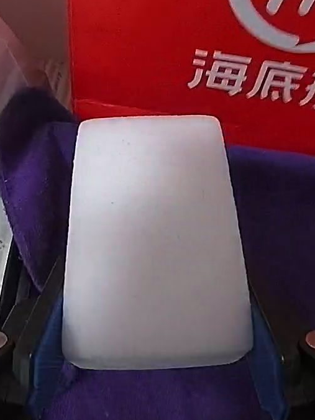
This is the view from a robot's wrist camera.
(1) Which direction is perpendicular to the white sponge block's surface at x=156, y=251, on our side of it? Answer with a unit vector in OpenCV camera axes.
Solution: [0.09, -0.43, -0.90]
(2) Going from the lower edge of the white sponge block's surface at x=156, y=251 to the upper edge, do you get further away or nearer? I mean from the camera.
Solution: Further away
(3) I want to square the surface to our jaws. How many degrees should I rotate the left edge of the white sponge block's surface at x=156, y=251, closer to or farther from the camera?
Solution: Turn it 4° farther from the camera
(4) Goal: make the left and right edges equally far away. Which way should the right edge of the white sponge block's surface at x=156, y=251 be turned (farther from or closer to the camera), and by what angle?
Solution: Turn it 5° closer to the camera
